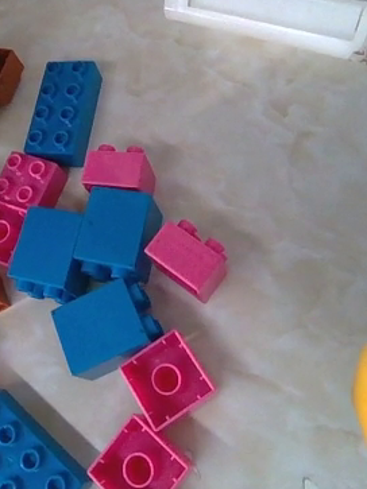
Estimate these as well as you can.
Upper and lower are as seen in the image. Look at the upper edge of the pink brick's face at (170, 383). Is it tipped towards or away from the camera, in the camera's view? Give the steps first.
Normal (right, down, forward): x=-0.12, y=-0.39, z=-0.91
Result: Away.
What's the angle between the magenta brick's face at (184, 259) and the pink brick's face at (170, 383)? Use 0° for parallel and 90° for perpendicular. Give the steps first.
Normal (right, down, forward): x=-0.12, y=-0.30, z=-0.95
Other normal: x=-0.12, y=-0.39, z=-0.91
Result: 5 degrees.
